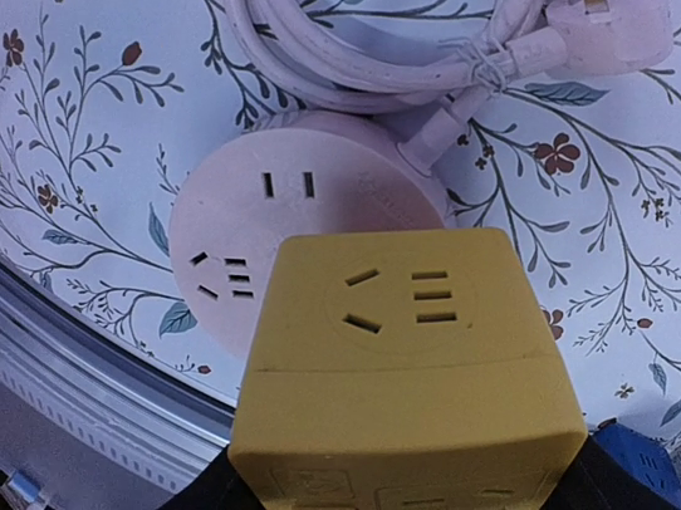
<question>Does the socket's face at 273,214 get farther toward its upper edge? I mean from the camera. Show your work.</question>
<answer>Normal (right, down, forward): (-0.17, 0.45, -0.88)
Result: no</answer>
